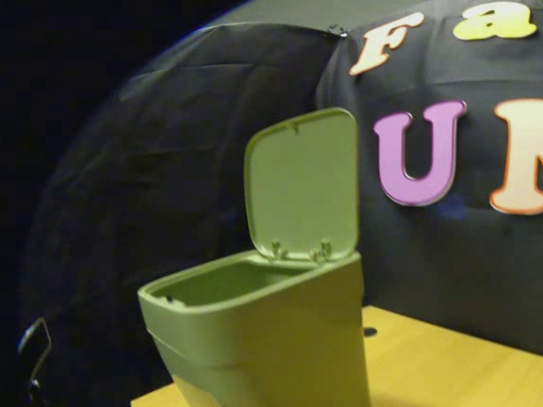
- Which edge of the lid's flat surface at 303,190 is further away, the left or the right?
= Left
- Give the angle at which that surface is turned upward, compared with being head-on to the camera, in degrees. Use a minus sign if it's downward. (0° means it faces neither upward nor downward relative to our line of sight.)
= -5
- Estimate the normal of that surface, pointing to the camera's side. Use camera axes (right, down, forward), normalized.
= [-0.74, 0.12, -0.66]
